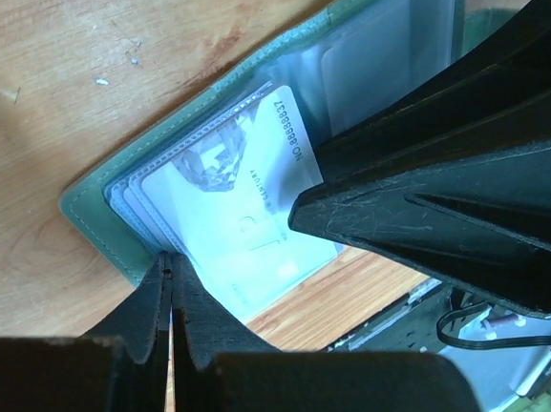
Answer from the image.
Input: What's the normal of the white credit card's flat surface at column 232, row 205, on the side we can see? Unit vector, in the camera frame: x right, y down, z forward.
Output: [0.51, 0.45, -0.73]
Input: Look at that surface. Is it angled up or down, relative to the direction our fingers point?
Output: up
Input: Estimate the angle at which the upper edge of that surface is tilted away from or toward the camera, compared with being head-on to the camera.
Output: 30 degrees toward
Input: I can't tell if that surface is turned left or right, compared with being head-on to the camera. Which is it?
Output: right
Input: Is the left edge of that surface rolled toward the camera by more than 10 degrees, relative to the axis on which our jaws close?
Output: yes
